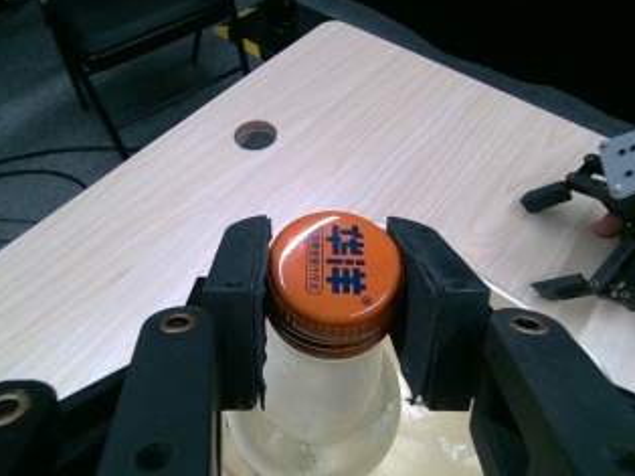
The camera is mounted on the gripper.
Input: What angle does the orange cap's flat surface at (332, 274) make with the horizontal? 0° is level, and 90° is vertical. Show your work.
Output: Normal (right, down, forward): [0.04, -0.62, -0.79]
Up: [0.01, -0.55, -0.84]
Result: 5 deg
